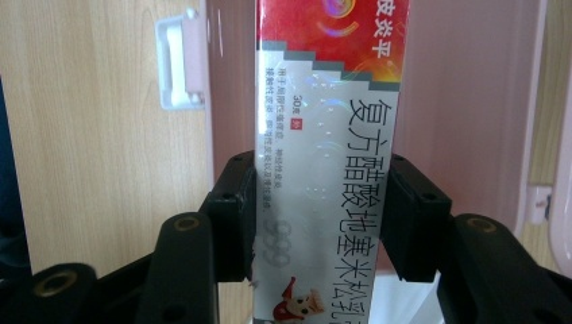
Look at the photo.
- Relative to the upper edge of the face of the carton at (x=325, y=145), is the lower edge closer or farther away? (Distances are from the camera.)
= farther away
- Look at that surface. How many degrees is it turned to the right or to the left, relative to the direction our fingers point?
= 4 degrees left
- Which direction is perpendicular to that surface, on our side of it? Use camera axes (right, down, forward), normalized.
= x=-0.07, y=0.24, z=-0.97
